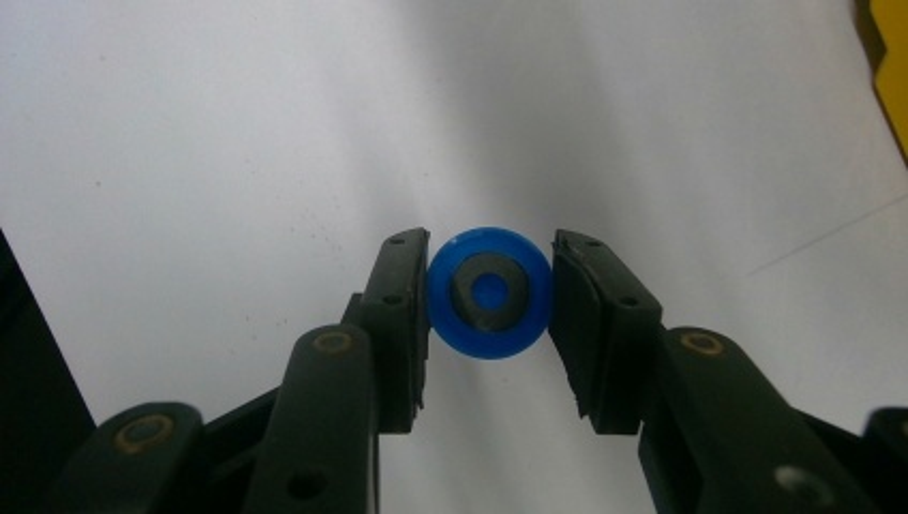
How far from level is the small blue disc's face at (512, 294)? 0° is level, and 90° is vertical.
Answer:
4 degrees
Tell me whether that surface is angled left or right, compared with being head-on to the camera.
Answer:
Right
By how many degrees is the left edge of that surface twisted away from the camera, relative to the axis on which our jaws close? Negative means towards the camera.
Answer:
-4
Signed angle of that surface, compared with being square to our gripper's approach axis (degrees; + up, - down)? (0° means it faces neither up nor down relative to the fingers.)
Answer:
15
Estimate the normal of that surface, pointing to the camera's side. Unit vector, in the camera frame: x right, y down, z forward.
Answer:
[0.08, 0.05, -1.00]
